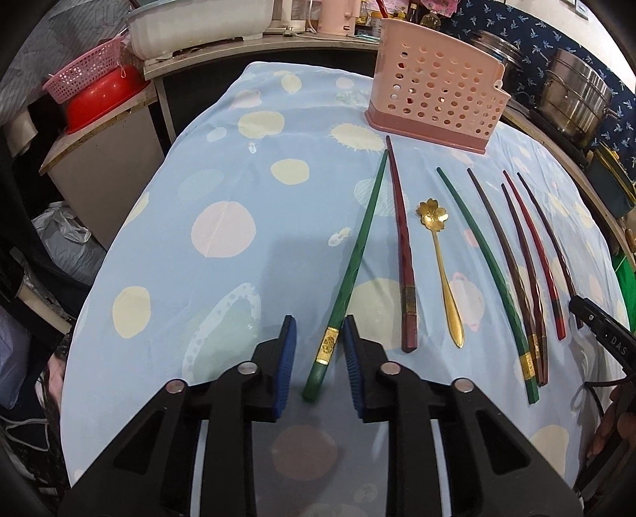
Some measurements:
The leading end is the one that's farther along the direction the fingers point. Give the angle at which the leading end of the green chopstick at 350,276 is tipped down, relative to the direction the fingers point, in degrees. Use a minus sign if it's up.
-38
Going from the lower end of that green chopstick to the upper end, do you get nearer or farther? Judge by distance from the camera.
Farther
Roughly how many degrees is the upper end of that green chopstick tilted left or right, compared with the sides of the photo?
Right by 18°
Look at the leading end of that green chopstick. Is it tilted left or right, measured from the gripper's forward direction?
Right
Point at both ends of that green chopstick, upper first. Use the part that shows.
386,149 and 306,401
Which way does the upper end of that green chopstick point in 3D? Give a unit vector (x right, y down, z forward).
(0.33, -0.76, 0.56)
